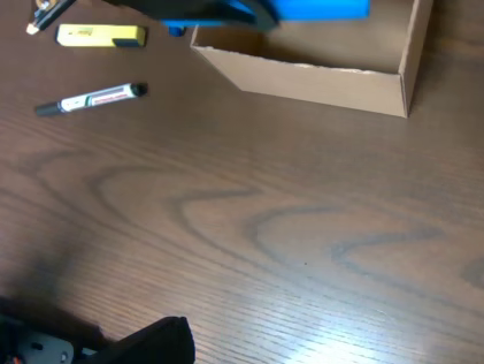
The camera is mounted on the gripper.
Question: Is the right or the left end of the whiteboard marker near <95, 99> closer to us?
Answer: Right.

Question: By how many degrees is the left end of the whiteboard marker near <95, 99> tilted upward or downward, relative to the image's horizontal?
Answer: 13° down.

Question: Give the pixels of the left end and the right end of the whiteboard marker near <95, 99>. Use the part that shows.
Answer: <35, 112> and <147, 87>

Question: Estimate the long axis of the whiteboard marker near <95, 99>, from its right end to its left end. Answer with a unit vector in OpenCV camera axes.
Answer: (-0.89, 0.18, 0.43)

